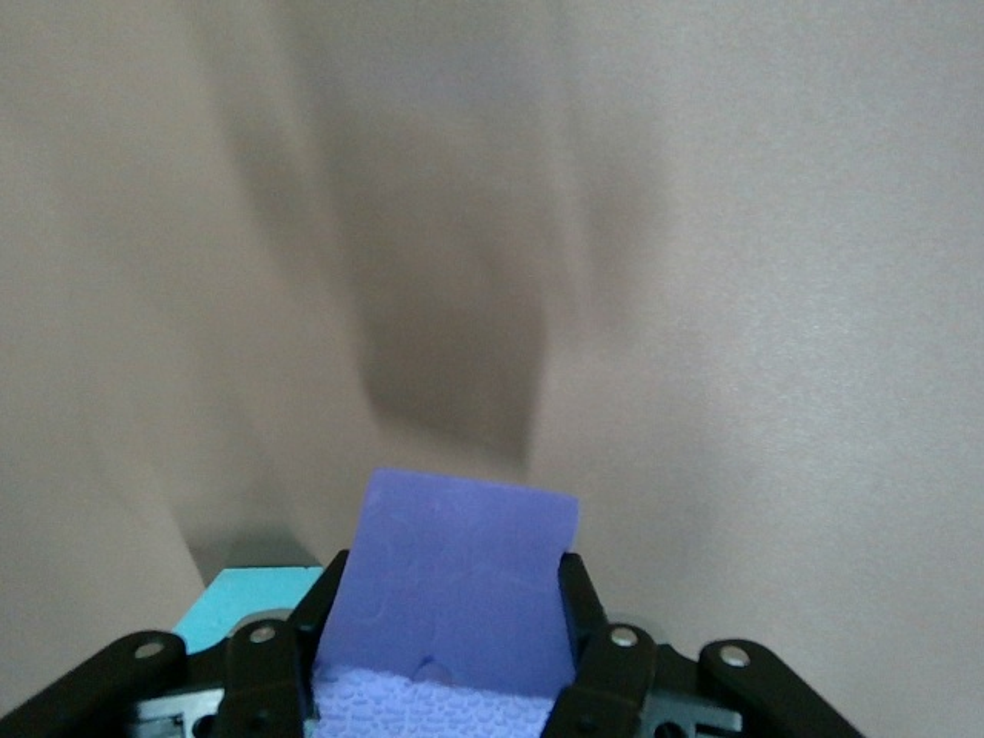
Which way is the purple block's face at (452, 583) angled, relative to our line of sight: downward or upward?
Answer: up
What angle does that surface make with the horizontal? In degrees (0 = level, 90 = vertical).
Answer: 82 degrees
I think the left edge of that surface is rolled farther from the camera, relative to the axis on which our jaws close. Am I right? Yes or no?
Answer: no
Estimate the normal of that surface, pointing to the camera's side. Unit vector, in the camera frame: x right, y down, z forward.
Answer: x=0.14, y=-0.83, z=-0.54
